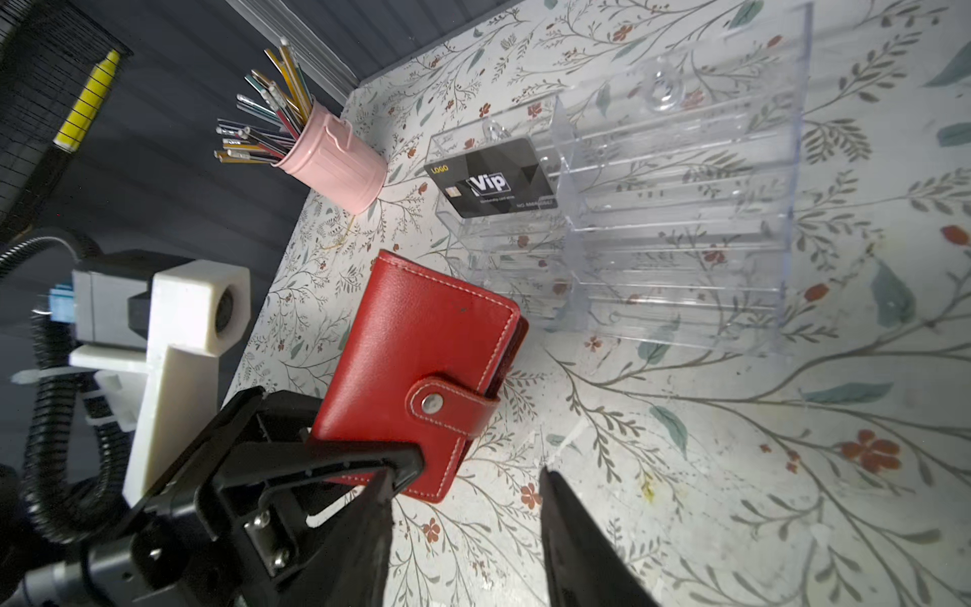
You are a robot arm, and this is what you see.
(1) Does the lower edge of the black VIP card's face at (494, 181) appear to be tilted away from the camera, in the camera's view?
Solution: Yes
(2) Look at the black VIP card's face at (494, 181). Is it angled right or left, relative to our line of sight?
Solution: Left
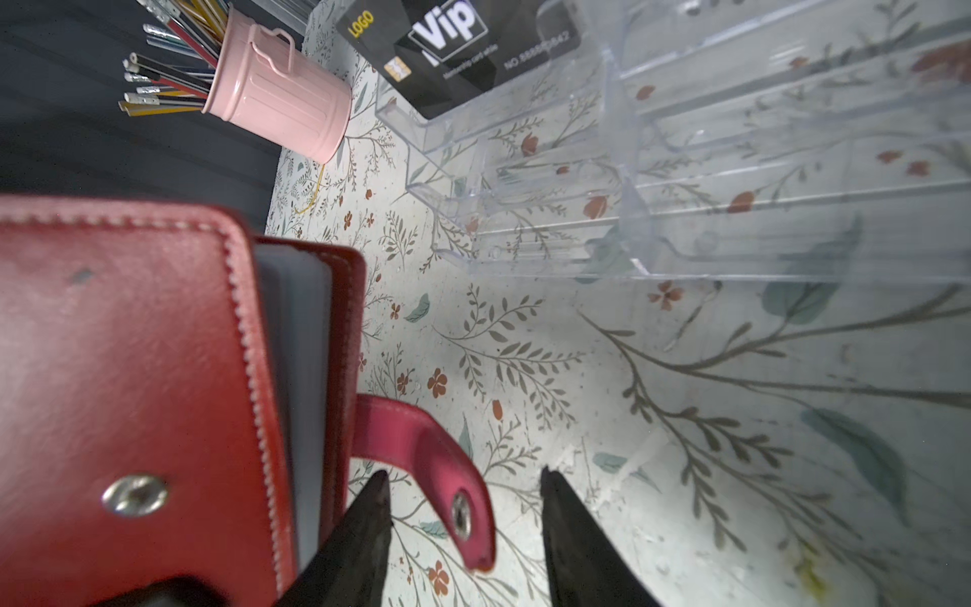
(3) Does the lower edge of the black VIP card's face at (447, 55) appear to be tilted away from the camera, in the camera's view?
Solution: Yes
